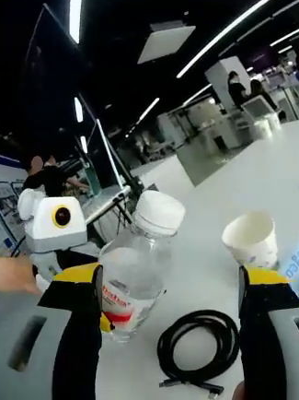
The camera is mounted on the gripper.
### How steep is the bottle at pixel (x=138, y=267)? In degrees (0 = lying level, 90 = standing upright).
38°

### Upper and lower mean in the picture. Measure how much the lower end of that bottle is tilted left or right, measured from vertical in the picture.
left by 19°

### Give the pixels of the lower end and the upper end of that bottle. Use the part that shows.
(x=114, y=340) and (x=164, y=194)

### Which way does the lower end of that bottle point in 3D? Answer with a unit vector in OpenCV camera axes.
x=-0.32, y=0.94, z=0.05

